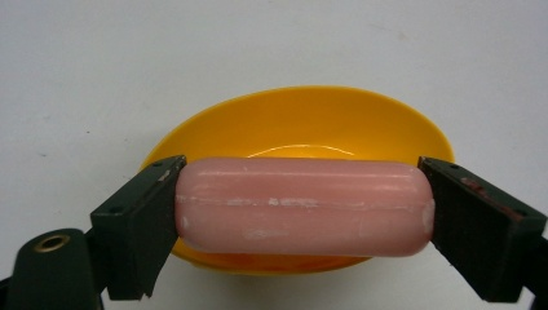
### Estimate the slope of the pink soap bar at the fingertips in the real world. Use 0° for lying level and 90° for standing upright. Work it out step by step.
Ends: right (434,211); left (174,206)
Axis, left to right (right, down, forward): (1.00, 0.02, -0.01)
Up: (0.06, -0.43, -0.90)
Result: 3°.

